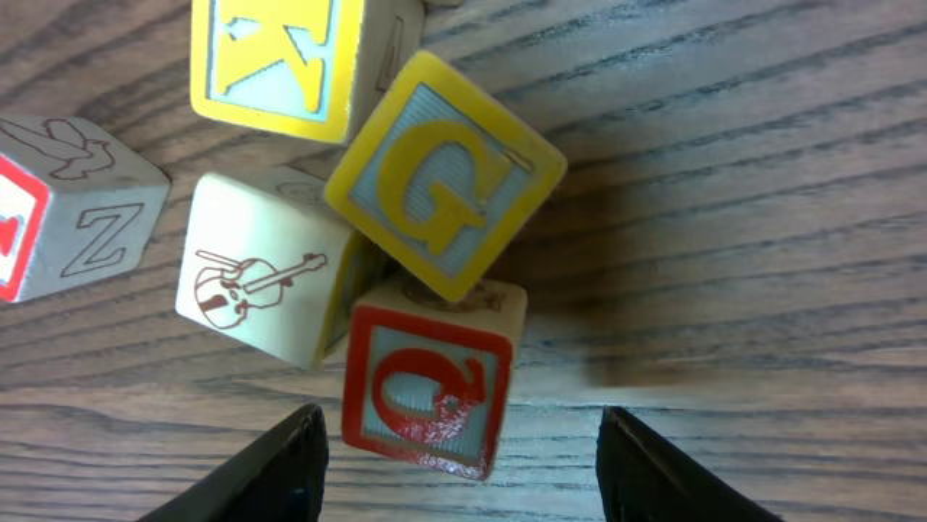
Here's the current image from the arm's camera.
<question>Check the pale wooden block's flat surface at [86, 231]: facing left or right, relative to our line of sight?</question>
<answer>Right</answer>
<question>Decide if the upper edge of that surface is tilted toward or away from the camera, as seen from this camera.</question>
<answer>Toward the camera</answer>
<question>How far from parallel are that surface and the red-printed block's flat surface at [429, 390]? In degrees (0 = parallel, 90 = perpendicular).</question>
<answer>90 degrees</answer>
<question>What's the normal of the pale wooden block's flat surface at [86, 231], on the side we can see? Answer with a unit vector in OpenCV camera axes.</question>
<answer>[0.82, 0.57, -0.03]</answer>
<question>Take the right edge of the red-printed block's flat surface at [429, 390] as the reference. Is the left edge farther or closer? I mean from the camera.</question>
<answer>Farther</answer>
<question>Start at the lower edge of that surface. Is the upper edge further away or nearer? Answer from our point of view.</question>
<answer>Nearer</answer>
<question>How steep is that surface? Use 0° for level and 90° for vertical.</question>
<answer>1 degree</answer>
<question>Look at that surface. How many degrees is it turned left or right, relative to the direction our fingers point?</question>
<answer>Left by 10 degrees</answer>
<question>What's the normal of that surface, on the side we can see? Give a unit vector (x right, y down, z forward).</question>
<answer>[-0.17, 0.21, -0.96]</answer>
